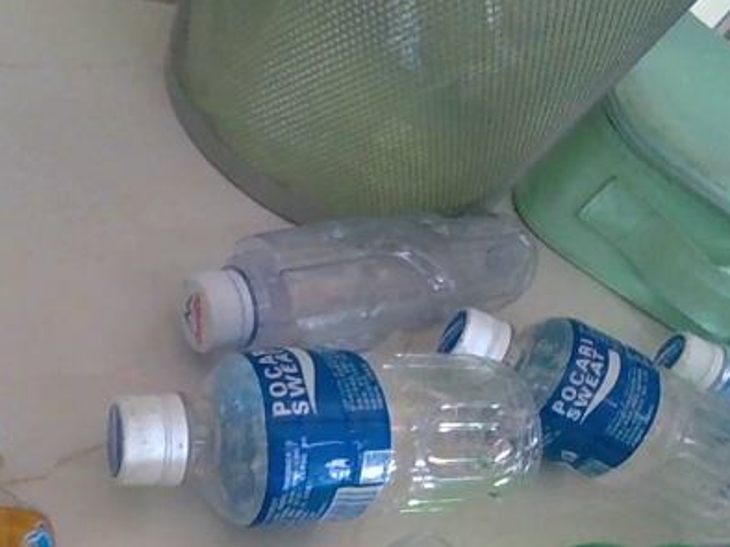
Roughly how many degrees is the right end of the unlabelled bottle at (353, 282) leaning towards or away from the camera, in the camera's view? 38° away from the camera
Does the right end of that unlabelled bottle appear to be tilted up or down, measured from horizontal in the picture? up
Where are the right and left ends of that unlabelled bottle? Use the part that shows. (536, 253) and (178, 310)
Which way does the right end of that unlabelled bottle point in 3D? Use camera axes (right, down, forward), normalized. (0.80, -0.12, 0.59)
